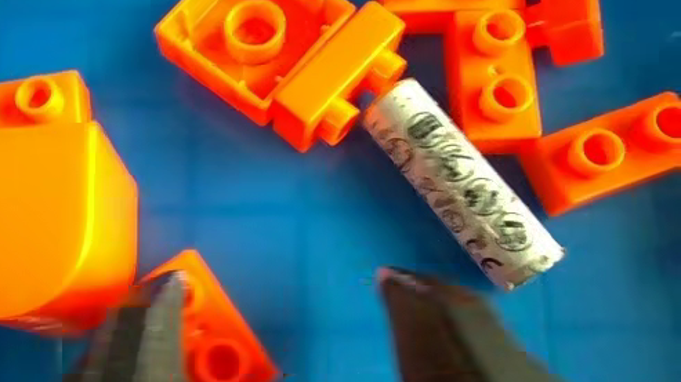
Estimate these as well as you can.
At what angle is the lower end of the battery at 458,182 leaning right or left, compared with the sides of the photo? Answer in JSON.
{"direction": "right", "degrees": 38}
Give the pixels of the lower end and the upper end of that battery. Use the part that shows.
533,278 and 385,91
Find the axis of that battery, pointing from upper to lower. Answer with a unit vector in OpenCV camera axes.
x=0.57, y=0.79, z=-0.24
